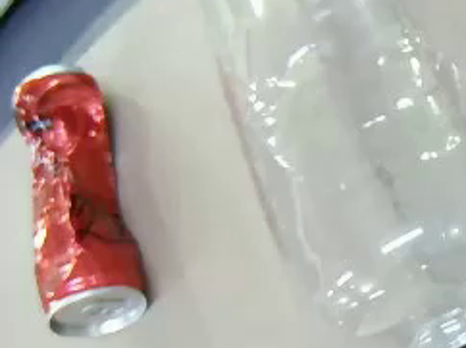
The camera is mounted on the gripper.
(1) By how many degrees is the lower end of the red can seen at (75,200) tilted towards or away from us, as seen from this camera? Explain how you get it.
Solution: Ends: lower (98,336); upper (63,63)
Axis, upper to lower (right, down, forward): x=0.23, y=0.85, z=-0.48
Result: towards us by 30°
